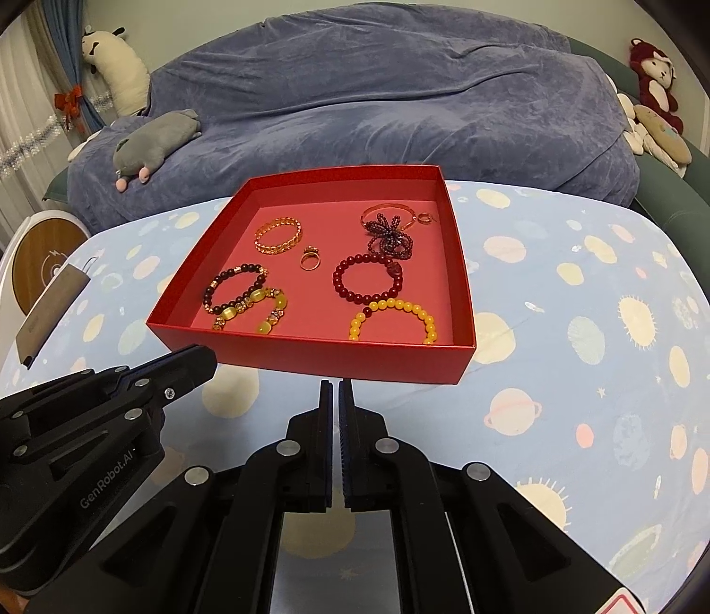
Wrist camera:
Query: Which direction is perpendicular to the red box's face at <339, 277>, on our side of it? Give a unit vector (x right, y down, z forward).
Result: (-0.10, -0.63, -0.77)
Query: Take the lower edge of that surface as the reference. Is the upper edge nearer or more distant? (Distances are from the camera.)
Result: More distant
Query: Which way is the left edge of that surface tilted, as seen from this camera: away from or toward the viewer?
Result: Away
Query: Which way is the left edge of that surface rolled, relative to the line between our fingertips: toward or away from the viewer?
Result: Away
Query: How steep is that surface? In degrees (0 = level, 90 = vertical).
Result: 0 degrees
